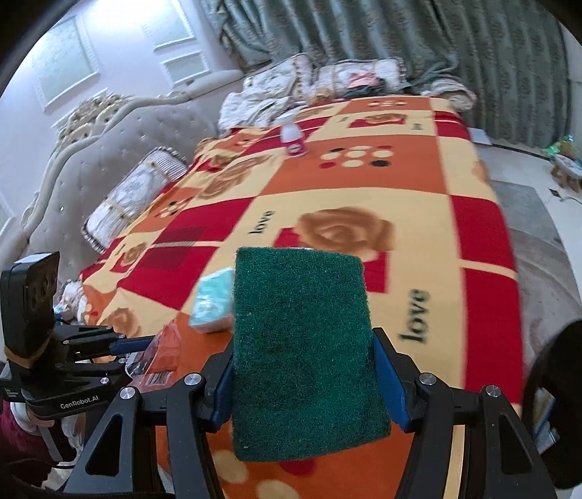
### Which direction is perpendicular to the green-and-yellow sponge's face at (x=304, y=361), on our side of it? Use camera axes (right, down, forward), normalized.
x=0.16, y=-0.49, z=-0.86

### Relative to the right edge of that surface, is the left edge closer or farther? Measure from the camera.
closer

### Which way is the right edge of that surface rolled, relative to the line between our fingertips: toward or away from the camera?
away

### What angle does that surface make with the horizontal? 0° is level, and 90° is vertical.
33°

